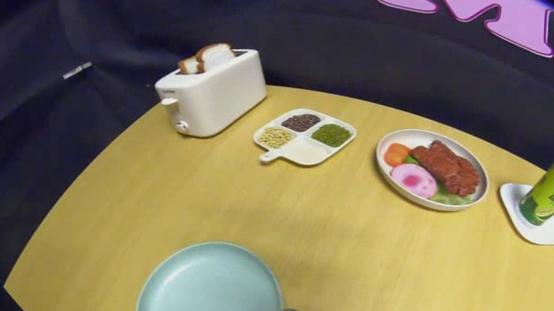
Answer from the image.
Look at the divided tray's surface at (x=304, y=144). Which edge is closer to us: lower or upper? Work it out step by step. Normal (right, down, forward): [-0.11, -0.72, -0.69]
Result: The lower edge.
